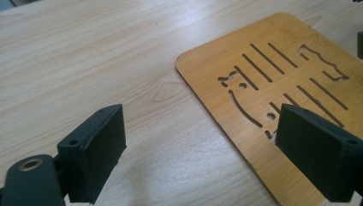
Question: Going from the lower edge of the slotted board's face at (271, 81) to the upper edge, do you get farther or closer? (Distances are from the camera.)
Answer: farther

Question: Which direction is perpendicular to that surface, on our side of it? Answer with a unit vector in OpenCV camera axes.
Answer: [-0.01, -0.51, -0.86]

